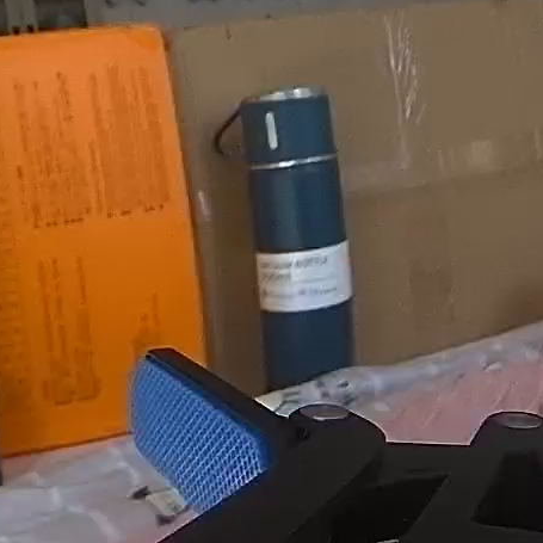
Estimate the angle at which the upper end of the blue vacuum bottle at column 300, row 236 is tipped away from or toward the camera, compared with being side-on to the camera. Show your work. Ends: upper column 282, row 89; lower column 309, row 384
Axis, lower to upper (right, down, forward): (-0.10, -0.98, -0.15)
Result: toward by 7°
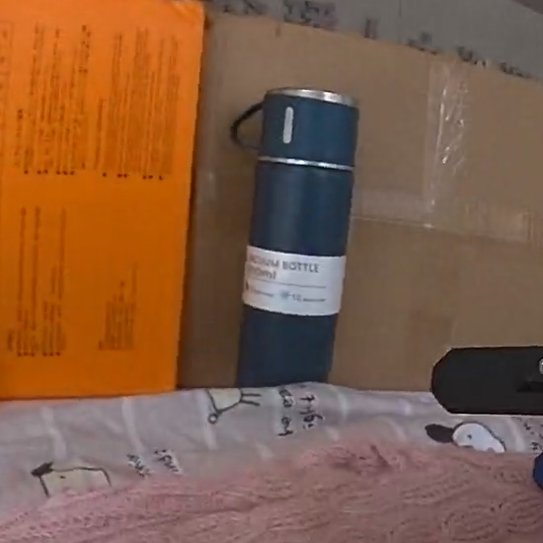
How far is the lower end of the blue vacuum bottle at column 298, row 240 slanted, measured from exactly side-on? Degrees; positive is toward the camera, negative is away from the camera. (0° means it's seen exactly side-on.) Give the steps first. Ends: lower column 280, row 392; upper column 314, row 89
Axis, upper to lower (right, down, forward): (-0.11, 0.98, 0.14)
Result: -6
